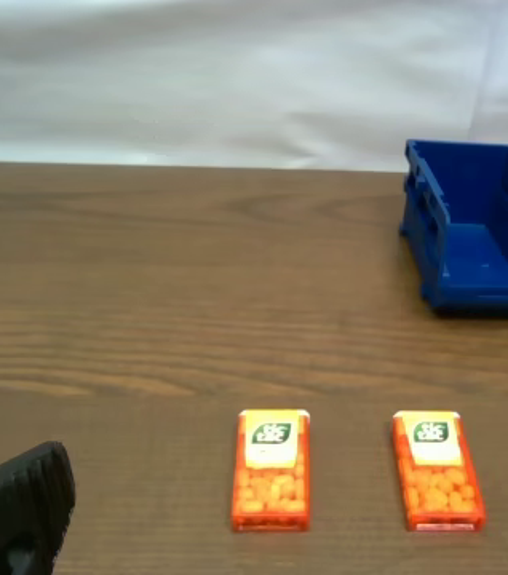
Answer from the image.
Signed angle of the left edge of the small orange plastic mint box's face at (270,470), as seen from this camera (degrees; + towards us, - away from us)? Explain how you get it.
Normal (right, down, forward): x=-0.05, y=-0.77, z=-0.63
Result: -2
